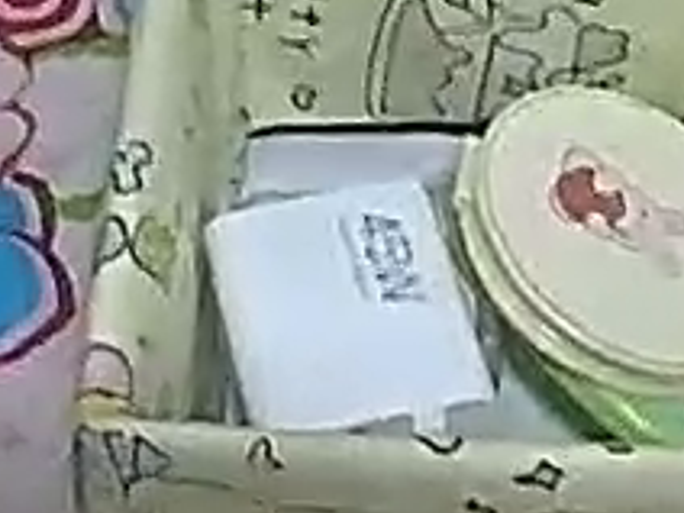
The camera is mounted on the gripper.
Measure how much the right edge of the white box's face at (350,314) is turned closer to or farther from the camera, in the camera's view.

4° closer

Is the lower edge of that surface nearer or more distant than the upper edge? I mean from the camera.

Nearer

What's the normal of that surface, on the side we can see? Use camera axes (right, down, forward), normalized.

[-0.06, -0.60, -0.80]

